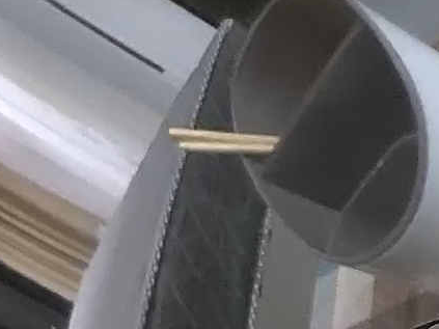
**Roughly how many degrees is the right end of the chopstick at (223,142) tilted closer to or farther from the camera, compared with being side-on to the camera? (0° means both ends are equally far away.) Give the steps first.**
Ends: right (278,146); left (168,137)
Axis, left to right (right, down, forward): [0.99, 0.06, -0.14]
Result: 8 degrees closer to the camera

